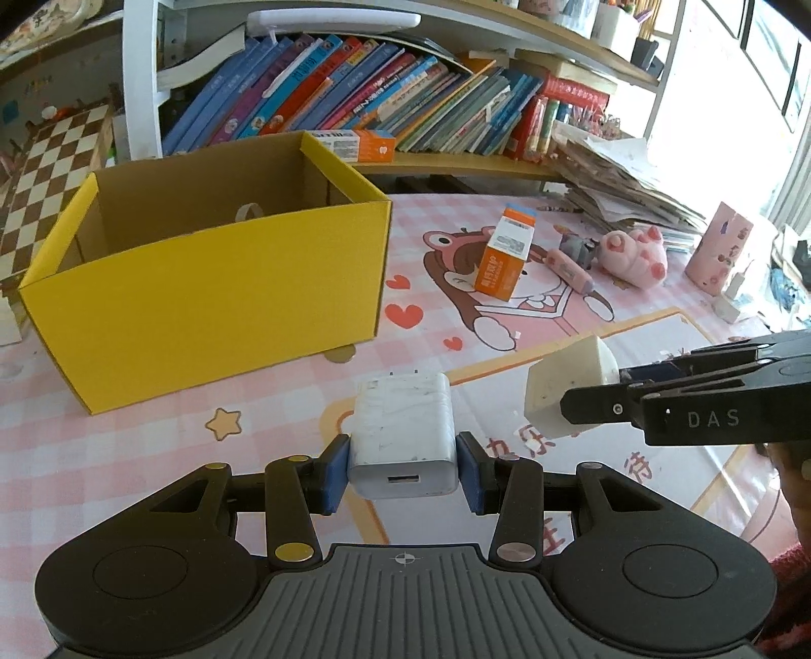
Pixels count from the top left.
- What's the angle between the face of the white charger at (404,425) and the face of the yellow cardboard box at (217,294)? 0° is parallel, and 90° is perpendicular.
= 81°
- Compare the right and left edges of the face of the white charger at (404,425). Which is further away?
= the left edge
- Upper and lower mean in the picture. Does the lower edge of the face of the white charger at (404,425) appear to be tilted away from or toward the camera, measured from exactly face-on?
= toward the camera
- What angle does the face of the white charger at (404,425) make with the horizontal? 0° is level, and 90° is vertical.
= 16°
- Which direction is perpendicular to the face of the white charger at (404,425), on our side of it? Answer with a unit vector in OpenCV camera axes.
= (-0.13, -0.75, -0.64)
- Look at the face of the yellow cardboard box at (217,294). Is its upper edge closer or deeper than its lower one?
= closer
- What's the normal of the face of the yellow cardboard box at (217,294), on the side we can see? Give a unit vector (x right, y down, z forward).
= (0.47, 0.64, -0.61)
